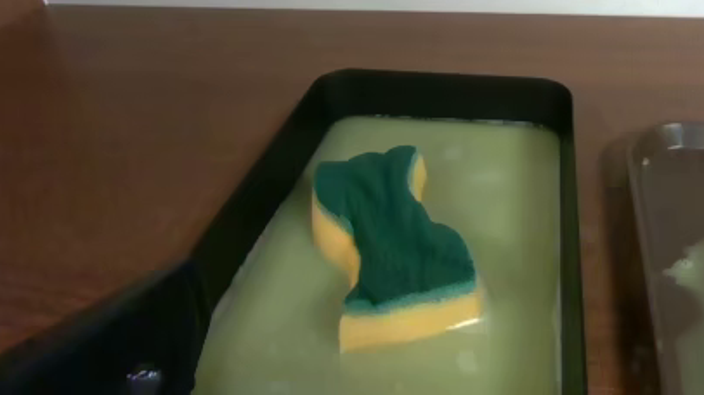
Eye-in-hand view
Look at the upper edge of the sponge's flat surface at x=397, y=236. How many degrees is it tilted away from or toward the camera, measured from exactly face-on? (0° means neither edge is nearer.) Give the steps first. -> Normal (right, down, forward): [-0.14, -0.74, -0.66]
Result: away by 44 degrees
